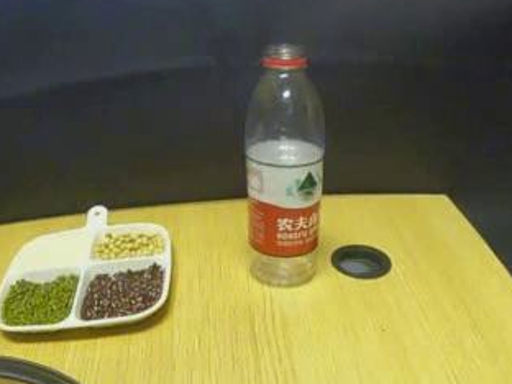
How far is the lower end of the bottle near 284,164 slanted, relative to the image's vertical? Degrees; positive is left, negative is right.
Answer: -2
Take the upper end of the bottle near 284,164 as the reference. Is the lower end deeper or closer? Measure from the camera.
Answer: deeper
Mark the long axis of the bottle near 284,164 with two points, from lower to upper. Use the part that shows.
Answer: 285,285 and 278,44
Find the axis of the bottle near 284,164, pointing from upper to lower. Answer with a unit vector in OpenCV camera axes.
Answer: x=0.03, y=0.97, z=0.24
